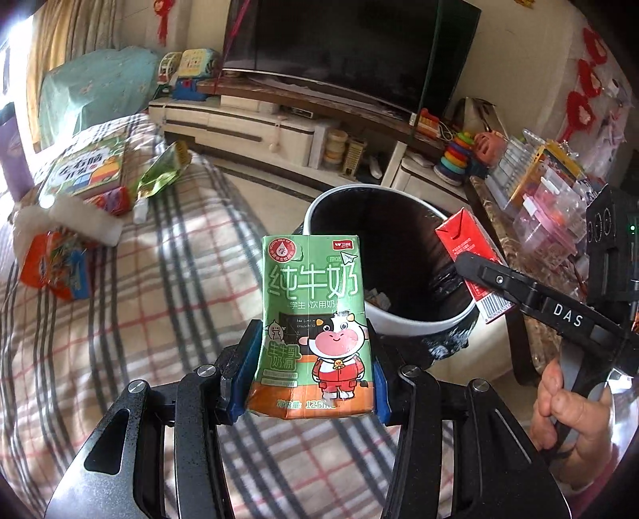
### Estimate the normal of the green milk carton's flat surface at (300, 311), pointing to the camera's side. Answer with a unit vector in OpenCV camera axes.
[0.04, -0.53, -0.85]

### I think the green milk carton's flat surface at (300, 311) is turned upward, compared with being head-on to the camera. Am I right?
yes

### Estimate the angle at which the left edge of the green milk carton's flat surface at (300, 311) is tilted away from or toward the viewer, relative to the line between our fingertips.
1° away

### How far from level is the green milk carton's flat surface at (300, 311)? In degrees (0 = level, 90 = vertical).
14°

